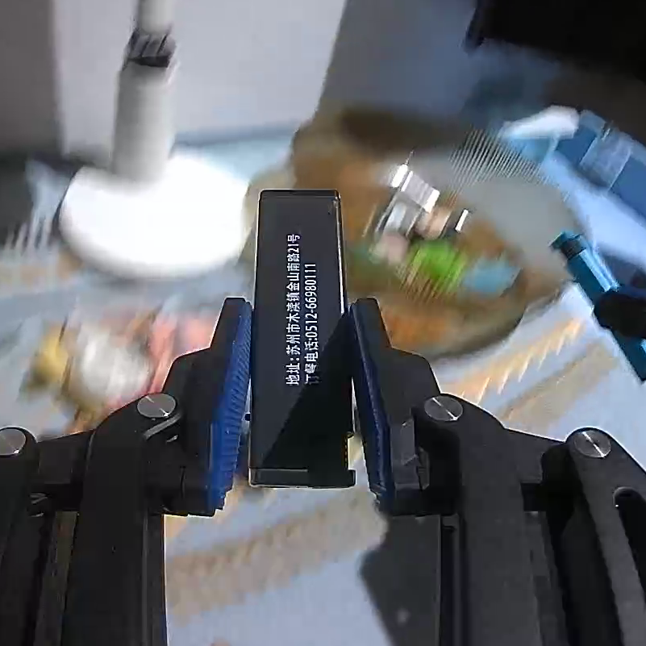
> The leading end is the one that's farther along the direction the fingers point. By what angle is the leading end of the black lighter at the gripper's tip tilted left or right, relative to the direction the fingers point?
Right by 1°
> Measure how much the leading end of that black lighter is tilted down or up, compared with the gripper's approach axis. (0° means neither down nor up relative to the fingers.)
Up by 37°
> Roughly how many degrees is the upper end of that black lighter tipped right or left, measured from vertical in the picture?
0°
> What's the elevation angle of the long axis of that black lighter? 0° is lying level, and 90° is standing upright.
19°
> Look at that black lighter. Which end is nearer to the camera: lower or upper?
The lower end
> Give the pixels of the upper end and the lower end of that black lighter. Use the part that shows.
300,189 and 299,488
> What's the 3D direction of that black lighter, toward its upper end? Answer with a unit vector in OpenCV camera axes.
[-0.02, -0.93, 0.38]
